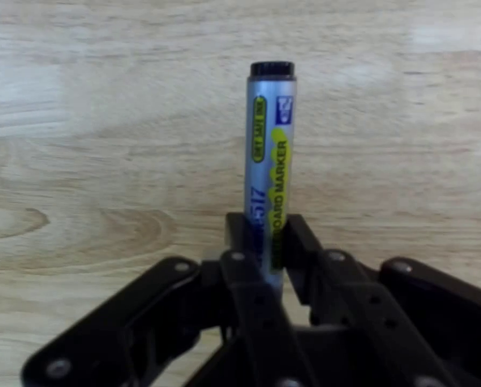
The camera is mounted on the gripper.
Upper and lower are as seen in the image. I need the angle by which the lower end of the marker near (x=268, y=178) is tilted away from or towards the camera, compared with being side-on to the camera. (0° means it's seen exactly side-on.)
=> 14° away from the camera
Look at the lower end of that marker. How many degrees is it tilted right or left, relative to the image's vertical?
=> 1° left
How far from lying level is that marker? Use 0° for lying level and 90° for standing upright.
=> 7°
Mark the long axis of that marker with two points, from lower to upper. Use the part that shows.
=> (x=266, y=292) and (x=271, y=61)
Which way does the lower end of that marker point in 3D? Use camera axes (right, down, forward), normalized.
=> [0.00, 0.97, 0.26]
